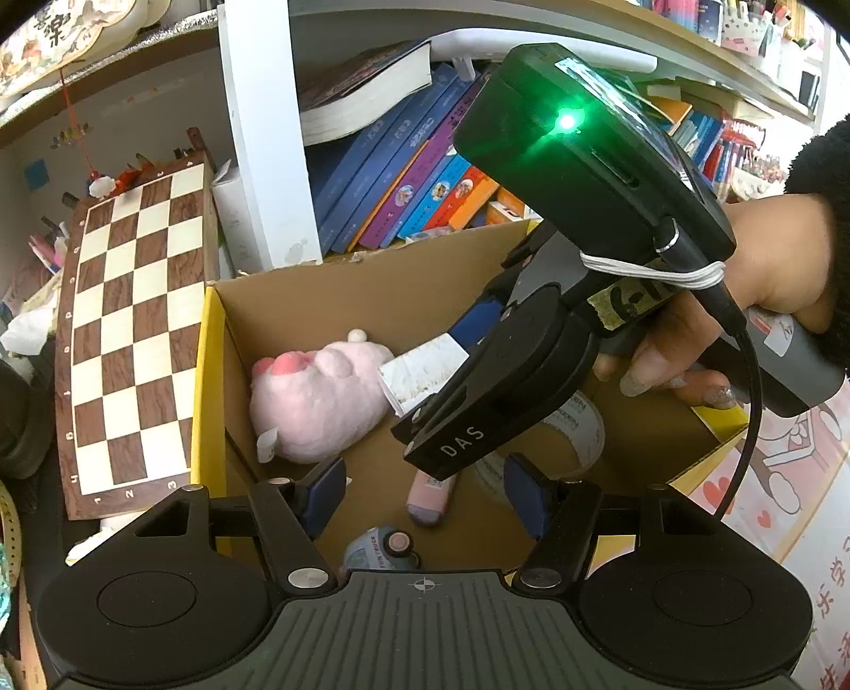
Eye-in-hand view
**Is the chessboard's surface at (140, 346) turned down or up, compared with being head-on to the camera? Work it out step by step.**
Normal (right, down, forward): [0.15, -0.34, -0.93]
Result: Up.

